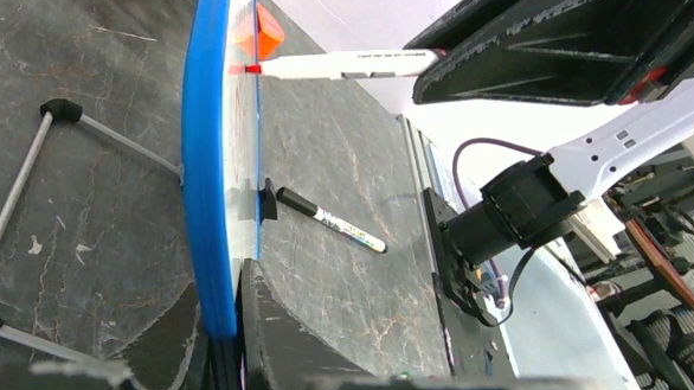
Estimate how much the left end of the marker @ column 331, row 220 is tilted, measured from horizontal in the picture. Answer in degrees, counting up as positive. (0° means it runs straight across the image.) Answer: 28
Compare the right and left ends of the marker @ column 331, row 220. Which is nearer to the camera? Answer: the left end
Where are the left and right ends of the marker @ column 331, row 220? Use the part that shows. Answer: column 277, row 192 and column 386, row 250
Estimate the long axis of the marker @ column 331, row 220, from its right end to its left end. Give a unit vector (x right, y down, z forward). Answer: [-0.63, -0.38, -0.67]
